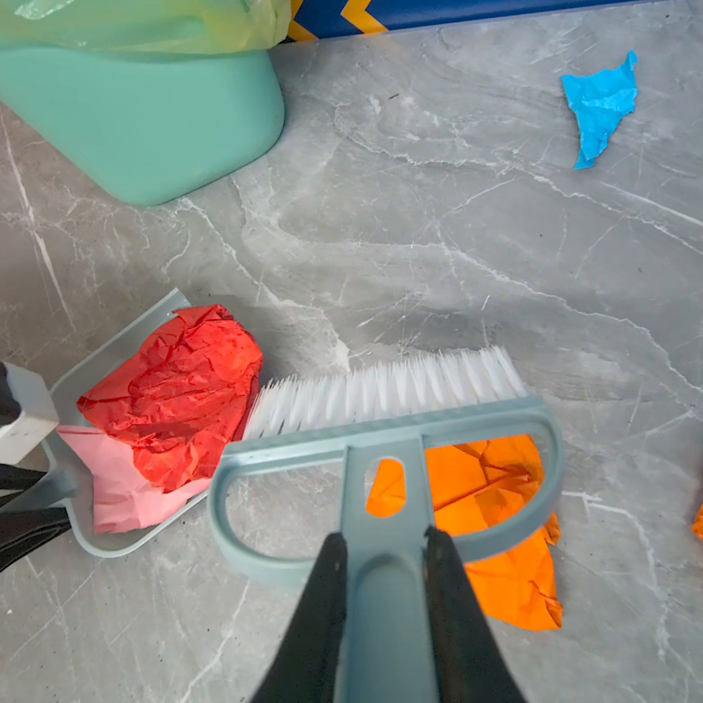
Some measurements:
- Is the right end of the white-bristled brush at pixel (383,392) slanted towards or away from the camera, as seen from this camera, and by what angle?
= 0 degrees
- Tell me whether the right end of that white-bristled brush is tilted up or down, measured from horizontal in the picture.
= Up
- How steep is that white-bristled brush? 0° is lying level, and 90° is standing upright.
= 8 degrees
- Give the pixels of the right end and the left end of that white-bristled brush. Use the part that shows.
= (522,368) and (240,416)
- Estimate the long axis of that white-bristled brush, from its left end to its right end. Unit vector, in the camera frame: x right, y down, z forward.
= x=0.99, y=-0.15, z=-0.06
